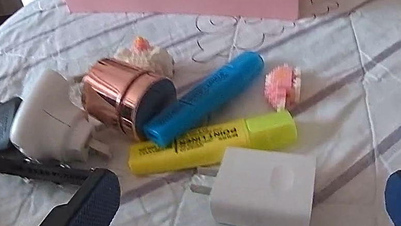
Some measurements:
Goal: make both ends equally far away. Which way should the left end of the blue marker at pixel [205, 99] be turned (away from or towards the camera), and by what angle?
turn it away from the camera by 32°
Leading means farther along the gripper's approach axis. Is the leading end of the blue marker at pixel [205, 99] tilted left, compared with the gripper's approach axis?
no
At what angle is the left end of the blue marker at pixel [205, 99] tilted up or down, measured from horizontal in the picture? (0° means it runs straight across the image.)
down by 37°
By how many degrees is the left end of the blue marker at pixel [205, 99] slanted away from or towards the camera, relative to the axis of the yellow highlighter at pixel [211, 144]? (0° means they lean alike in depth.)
towards by 33°
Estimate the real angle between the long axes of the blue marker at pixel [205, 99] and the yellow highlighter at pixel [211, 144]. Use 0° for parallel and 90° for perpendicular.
39°
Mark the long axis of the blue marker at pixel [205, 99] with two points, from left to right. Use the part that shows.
[150, 141] and [261, 57]
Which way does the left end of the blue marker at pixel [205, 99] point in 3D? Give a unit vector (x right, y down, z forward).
[-0.70, 0.54, -0.47]
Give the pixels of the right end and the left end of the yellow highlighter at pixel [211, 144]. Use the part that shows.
[294, 121] and [128, 165]
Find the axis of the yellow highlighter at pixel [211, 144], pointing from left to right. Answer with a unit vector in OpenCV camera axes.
[0.96, -0.25, -0.08]
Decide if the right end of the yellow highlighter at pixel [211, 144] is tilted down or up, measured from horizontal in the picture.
up
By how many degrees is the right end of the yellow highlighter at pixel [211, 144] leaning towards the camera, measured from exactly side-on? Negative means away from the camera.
4
